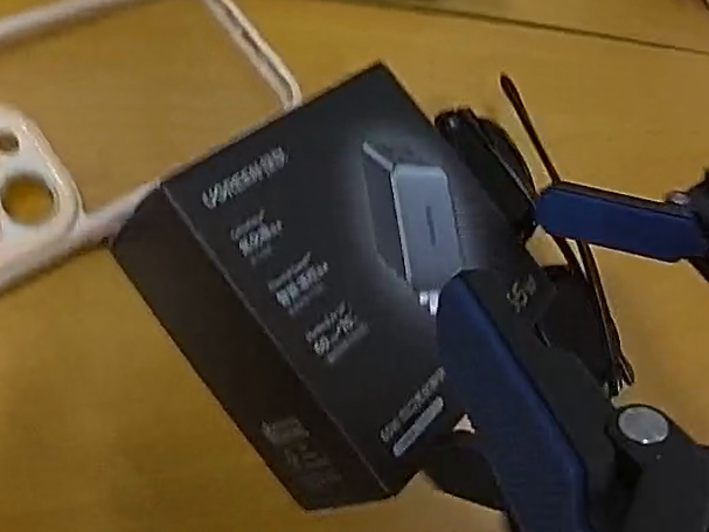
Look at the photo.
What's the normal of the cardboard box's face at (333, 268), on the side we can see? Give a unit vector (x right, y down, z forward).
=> [0.55, -0.35, -0.76]
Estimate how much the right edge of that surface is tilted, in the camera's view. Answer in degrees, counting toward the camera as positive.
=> -34
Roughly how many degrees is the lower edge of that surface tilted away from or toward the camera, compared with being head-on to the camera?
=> toward by 24°
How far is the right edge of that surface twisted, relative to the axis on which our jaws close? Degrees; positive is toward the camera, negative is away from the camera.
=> -22
